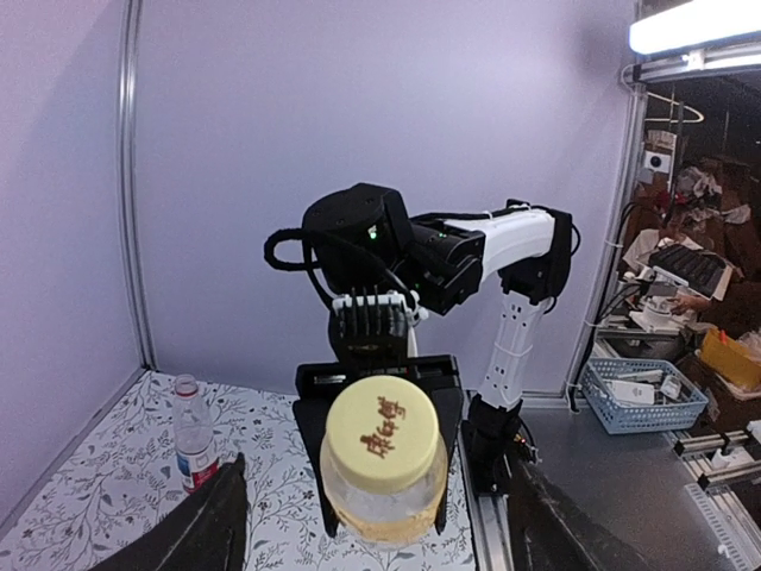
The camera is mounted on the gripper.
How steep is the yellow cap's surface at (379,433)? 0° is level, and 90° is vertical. 28°
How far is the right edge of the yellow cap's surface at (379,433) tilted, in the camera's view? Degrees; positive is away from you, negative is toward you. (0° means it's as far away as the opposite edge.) -3
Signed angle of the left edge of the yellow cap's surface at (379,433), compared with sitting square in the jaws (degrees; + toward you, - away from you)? -3
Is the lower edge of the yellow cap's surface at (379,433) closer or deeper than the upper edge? Closer
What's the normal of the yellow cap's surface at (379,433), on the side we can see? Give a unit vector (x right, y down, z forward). (-0.05, -0.67, -0.74)
